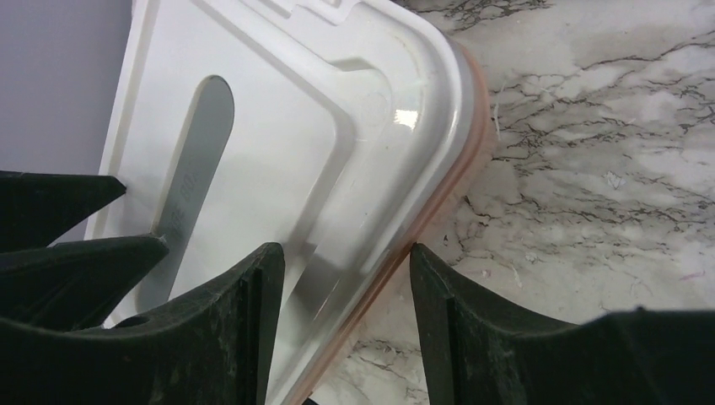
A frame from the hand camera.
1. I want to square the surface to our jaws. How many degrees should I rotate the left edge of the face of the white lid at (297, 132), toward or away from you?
Turn it 35° toward me.
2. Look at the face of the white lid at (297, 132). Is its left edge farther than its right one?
Yes.
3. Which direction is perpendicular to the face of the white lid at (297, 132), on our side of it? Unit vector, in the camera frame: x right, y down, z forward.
x=-0.59, y=0.06, z=-0.80
